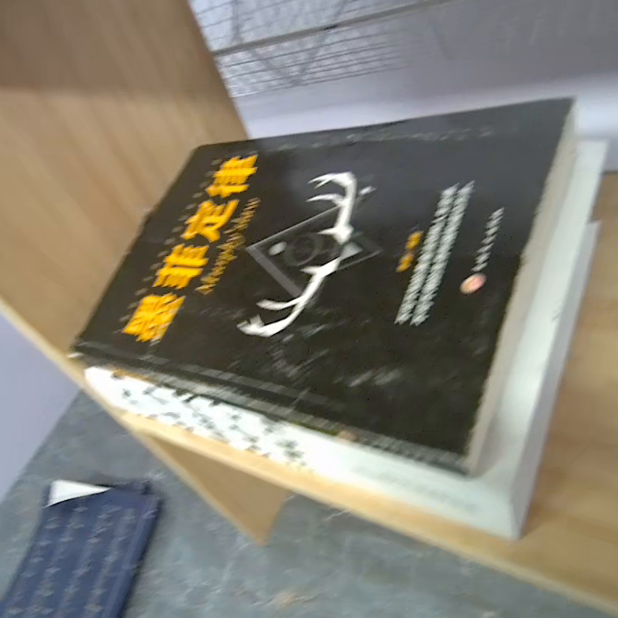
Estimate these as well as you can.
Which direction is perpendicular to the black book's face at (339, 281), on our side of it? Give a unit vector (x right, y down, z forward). x=-0.40, y=-0.58, z=-0.71
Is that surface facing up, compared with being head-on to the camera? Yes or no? Yes
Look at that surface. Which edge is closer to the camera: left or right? Right
